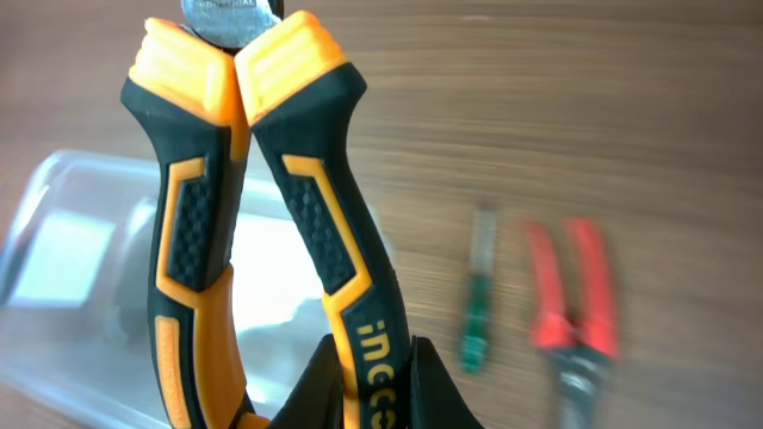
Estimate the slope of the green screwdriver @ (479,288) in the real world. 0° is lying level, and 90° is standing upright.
0 deg.
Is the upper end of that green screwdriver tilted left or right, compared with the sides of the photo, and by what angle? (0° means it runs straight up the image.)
Right by 4 deg.
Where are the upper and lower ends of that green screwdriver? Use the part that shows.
(485,209) and (473,373)
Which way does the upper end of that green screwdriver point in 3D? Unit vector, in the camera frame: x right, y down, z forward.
[0.12, -0.97, 0.20]
